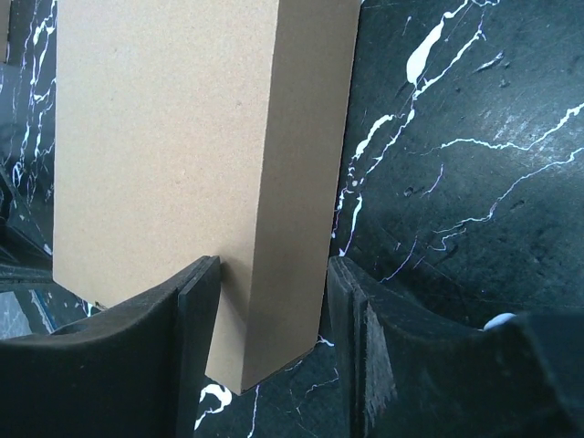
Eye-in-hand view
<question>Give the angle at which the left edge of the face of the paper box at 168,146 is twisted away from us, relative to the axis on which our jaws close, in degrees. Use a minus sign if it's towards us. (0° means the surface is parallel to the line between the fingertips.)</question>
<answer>36</answer>
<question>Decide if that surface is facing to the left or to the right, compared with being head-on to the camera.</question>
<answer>Left.</answer>
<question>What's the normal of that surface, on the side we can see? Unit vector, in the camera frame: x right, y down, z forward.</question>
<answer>[-0.56, 0.04, -0.82]</answer>
